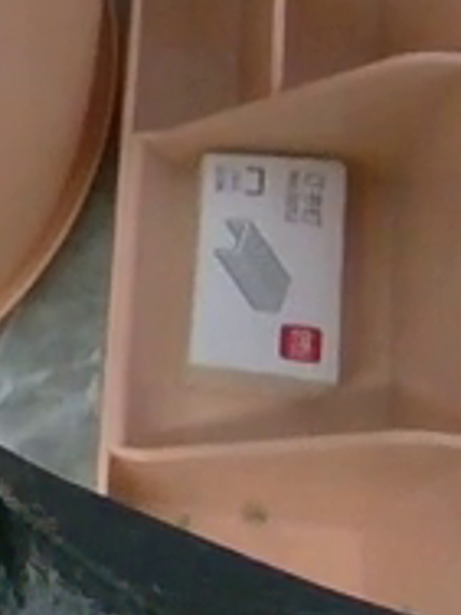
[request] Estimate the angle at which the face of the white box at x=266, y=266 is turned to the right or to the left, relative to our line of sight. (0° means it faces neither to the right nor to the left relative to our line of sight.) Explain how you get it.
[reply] Normal (right, down, forward): (0.12, -0.30, -0.95)
Result: Right by 8°.
